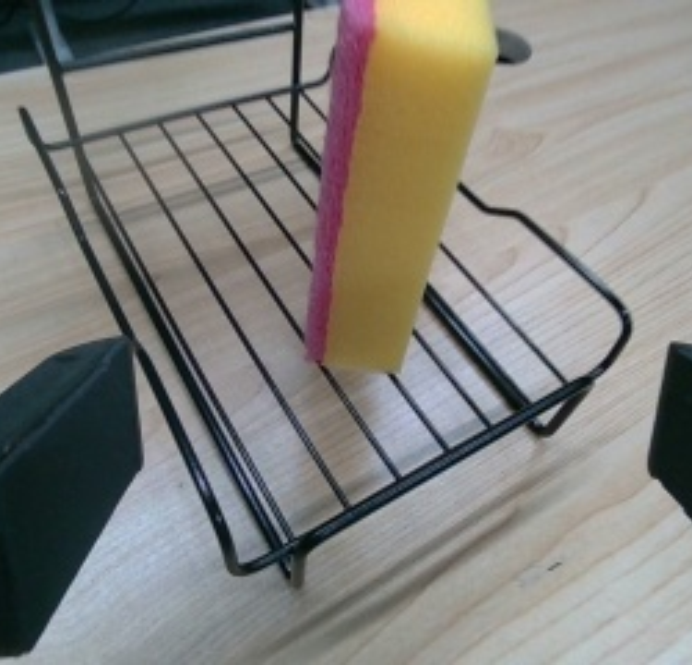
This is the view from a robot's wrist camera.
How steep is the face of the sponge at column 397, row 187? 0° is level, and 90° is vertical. 88°
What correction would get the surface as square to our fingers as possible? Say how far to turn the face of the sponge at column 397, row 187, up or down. turn it 33° up
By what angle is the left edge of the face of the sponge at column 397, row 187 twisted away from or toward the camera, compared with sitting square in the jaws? 2° away from the camera
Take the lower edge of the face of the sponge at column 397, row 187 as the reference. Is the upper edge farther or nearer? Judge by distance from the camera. nearer
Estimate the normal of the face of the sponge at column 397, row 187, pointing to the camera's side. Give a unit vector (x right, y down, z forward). x=-0.03, y=0.78, z=-0.63
